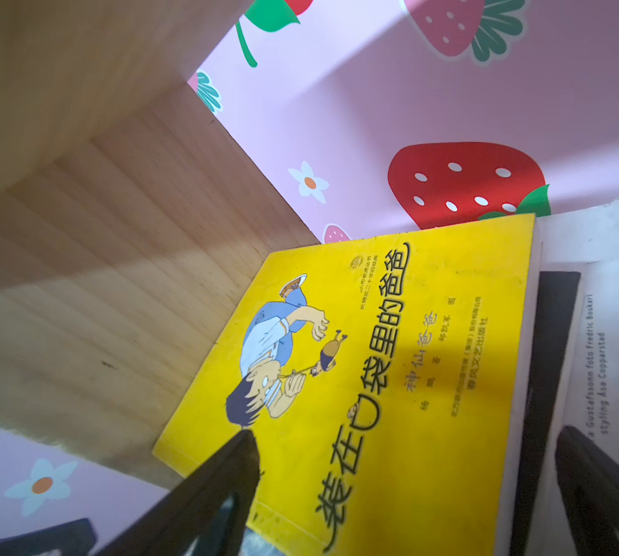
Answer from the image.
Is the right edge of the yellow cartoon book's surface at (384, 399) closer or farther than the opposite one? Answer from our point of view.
Closer
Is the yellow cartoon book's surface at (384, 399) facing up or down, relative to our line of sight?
Up
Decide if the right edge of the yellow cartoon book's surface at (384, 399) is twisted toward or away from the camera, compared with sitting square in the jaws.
Toward
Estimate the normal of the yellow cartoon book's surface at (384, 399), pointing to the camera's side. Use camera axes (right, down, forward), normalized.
x=-0.65, y=-0.56, z=-0.51
